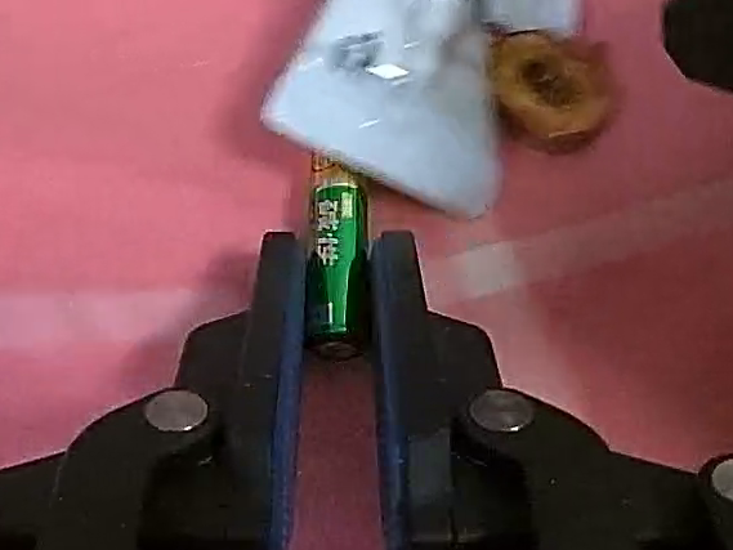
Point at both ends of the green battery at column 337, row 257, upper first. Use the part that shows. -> column 338, row 157 and column 335, row 356
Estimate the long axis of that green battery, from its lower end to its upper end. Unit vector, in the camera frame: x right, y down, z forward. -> x=-0.01, y=-0.85, z=0.52
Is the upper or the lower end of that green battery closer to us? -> Lower.
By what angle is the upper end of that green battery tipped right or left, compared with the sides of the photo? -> Right by 1°.
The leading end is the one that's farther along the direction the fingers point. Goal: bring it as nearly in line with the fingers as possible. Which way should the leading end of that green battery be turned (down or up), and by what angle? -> Turn it down by 27°.
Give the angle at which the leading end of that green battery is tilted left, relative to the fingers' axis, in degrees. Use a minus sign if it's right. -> -2
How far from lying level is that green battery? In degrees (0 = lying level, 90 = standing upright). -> 6°.
